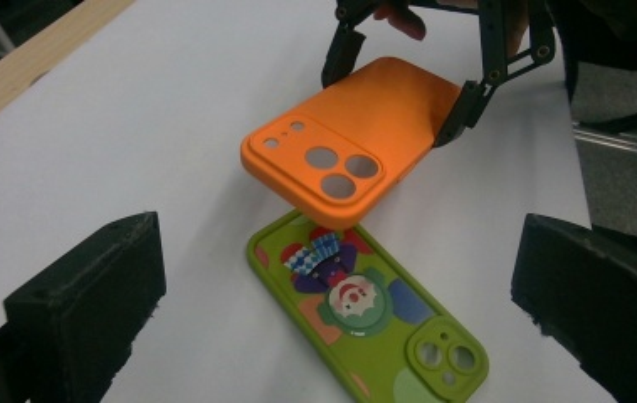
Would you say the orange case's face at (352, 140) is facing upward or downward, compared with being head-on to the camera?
Upward
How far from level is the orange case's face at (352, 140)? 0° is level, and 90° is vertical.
6°
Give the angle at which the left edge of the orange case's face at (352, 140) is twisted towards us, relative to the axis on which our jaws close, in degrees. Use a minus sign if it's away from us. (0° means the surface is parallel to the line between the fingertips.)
6
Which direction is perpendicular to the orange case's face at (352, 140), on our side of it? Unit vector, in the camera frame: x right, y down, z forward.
(0.13, -0.62, -0.77)
